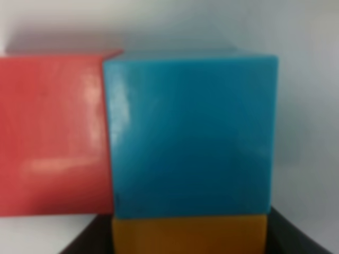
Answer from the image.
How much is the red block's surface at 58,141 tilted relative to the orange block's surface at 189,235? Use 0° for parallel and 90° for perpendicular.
2°
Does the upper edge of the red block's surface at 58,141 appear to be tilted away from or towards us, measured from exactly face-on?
Towards us
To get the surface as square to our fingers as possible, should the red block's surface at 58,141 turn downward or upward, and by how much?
Turn it downward by 7°
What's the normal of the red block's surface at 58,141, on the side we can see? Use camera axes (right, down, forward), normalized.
x=-0.01, y=0.26, z=-0.97
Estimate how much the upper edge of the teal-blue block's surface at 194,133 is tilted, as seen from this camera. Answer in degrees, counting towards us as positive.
17
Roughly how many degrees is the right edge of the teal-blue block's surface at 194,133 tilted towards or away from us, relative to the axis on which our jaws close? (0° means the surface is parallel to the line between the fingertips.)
0°
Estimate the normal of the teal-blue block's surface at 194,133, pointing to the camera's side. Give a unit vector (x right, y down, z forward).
x=0.01, y=0.27, z=-0.96
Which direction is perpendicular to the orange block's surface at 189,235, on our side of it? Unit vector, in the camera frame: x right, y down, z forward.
x=0.01, y=0.28, z=-0.96
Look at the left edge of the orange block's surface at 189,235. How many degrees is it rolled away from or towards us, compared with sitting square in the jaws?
0°
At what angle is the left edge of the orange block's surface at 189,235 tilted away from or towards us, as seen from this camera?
Towards us by 4°
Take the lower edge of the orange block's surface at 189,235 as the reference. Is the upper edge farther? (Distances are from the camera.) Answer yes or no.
No
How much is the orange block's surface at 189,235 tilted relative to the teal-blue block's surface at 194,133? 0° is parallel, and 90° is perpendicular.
1°
